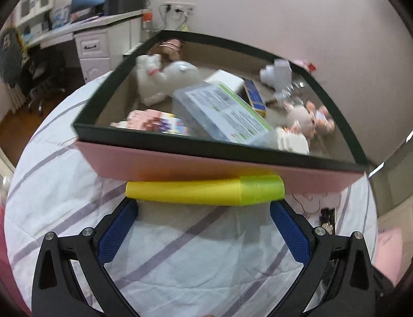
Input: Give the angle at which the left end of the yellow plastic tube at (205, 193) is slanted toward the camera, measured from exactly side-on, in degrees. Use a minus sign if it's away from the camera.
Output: -7
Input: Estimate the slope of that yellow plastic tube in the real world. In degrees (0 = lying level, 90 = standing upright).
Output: 18 degrees
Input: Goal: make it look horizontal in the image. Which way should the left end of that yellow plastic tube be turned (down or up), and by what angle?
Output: turn it up by 1 degree
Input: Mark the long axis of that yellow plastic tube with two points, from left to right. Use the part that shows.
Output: (125, 191) and (285, 188)
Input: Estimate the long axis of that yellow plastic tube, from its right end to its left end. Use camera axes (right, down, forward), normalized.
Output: [-1.00, 0.04, 0.08]
